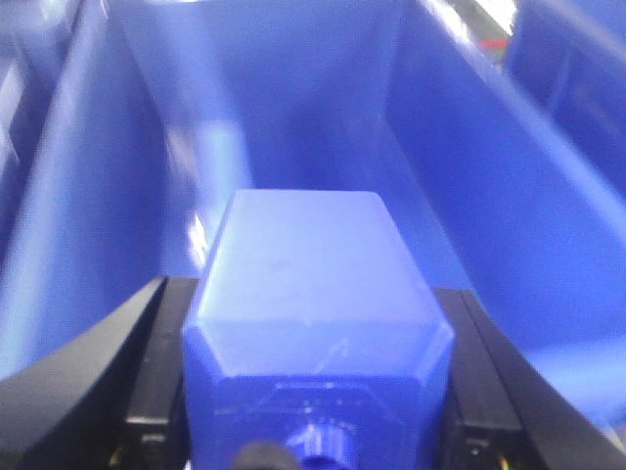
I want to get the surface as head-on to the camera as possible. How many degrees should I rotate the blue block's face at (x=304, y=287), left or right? turn it 4° left
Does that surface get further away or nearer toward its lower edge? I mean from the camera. nearer
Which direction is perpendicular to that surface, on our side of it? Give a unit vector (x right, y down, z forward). x=0.04, y=-0.91, z=-0.42
